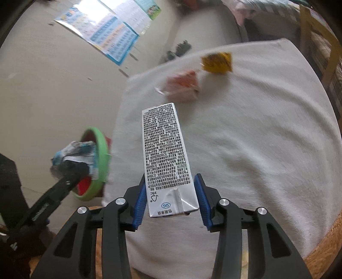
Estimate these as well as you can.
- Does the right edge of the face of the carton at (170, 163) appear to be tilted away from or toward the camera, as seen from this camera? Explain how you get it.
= Normal (right, down, forward): [-0.20, -0.48, -0.86]
Result: Toward
